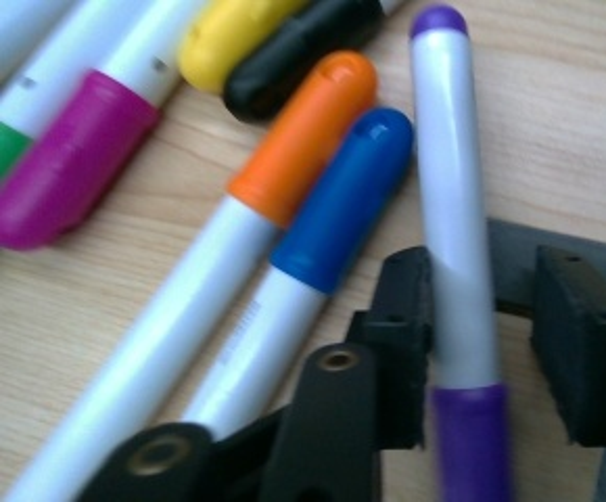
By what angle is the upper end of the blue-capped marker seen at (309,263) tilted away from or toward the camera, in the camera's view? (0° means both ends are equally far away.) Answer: Toward the camera by 1°
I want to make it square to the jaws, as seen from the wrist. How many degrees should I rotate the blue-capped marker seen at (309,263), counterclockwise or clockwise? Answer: Turn it counterclockwise by 30°
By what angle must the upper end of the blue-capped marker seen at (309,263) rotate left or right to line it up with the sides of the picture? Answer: Turn it left by 30°
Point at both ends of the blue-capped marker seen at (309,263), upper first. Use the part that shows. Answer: (396,110) and (211,436)
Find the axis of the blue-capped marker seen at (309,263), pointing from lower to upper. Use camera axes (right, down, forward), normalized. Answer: [0.48, -0.88, 0.00]
